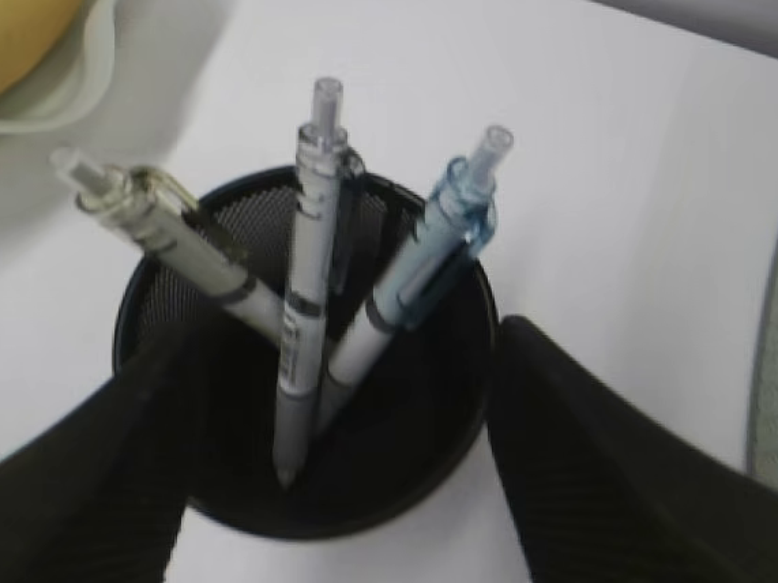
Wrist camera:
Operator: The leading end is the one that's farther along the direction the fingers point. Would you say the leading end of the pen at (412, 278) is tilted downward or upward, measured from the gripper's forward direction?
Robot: Downward
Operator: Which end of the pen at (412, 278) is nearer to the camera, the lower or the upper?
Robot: The upper end
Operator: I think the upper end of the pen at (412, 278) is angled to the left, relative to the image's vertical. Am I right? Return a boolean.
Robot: False
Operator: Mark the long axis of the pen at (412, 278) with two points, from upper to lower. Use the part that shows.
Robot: (514, 135) and (309, 423)
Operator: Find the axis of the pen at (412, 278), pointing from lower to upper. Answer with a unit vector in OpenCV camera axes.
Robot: (0.37, -0.54, -0.75)
